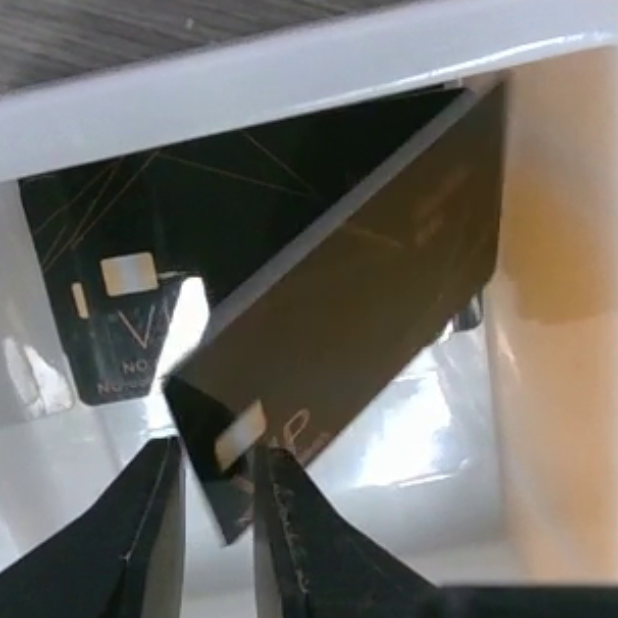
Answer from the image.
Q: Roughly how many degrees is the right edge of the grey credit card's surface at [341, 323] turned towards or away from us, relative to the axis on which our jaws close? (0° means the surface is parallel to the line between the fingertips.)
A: Away by 44 degrees.
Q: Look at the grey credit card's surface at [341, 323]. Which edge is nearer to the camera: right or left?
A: Left.
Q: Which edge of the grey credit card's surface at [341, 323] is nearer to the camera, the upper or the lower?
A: Upper.
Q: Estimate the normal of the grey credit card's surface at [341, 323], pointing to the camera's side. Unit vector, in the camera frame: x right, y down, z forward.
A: (0.76, 0.25, -0.60)
